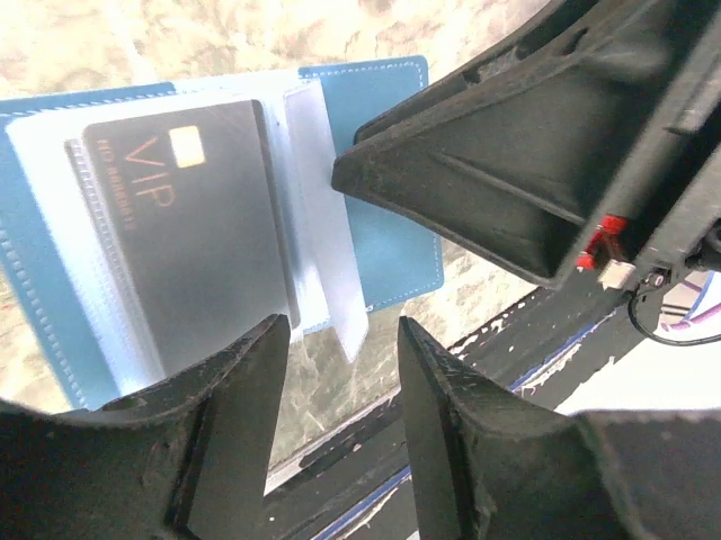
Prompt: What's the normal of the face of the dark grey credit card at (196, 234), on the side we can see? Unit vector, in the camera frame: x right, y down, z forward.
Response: x=0.52, y=0.31, z=-0.80

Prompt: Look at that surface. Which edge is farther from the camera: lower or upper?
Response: The lower edge

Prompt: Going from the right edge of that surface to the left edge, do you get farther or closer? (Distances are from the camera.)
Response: Closer

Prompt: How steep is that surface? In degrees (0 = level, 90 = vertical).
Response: 0 degrees

